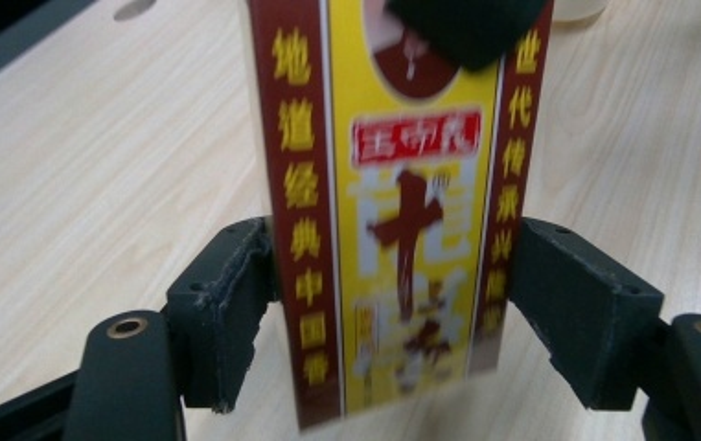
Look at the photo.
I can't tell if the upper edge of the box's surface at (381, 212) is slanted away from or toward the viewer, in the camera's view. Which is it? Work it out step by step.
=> Normal (right, down, forward): (0.26, 0.37, -0.89)
Result: toward
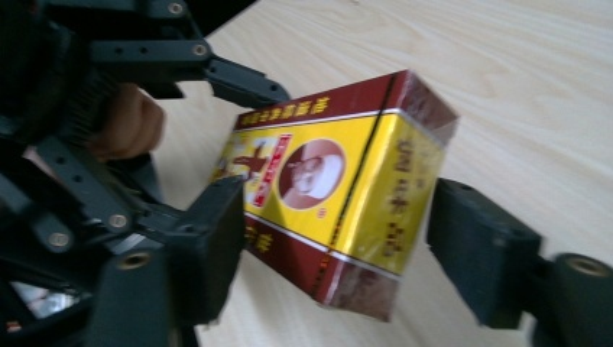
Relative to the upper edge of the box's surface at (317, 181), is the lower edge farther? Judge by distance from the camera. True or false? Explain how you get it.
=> Normal (right, down, forward): (-0.75, -0.38, -0.54)
Result: false
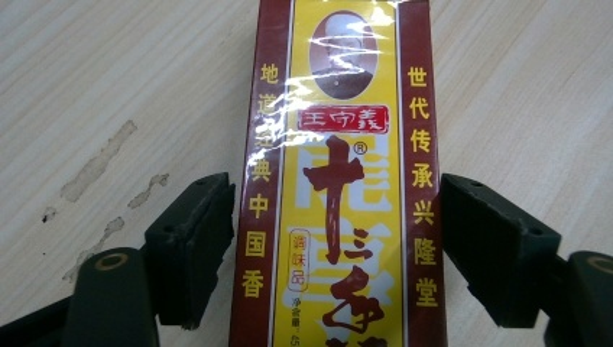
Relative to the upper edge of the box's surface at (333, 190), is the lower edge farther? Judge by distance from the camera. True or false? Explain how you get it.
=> Normal (right, down, forward): (-0.04, -0.22, -0.97)
Result: false
